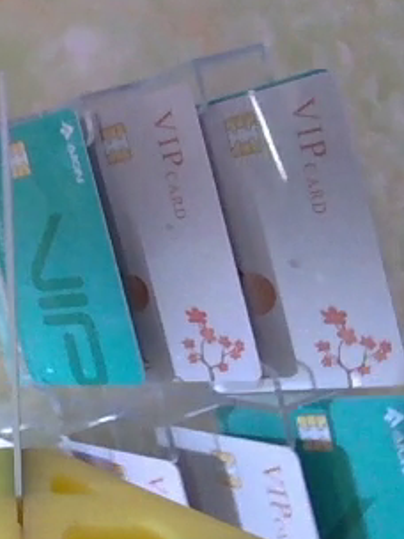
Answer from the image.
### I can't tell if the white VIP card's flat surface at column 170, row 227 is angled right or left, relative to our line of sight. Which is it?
left

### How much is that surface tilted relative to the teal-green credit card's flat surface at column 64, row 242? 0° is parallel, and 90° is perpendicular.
3°

